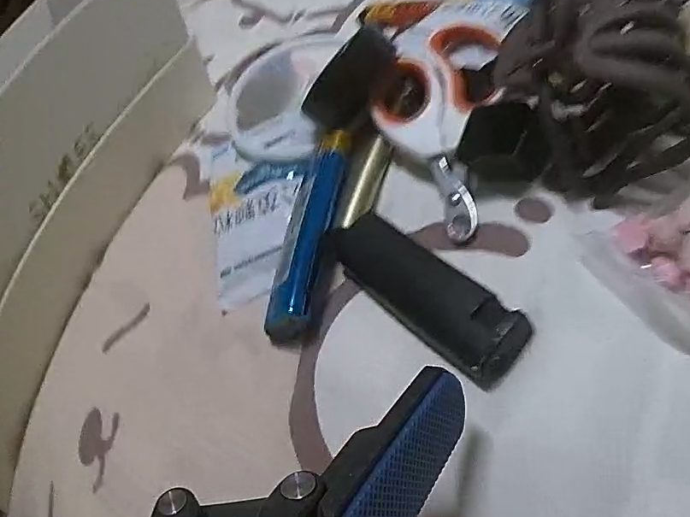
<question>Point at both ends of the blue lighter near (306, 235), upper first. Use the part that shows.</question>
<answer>(341, 129) and (282, 344)</answer>
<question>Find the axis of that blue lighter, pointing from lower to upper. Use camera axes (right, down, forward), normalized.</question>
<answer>x=0.20, y=-0.83, z=0.52</answer>
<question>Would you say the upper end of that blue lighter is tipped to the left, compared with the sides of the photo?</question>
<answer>no</answer>
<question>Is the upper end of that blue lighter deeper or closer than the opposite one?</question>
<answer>deeper</answer>
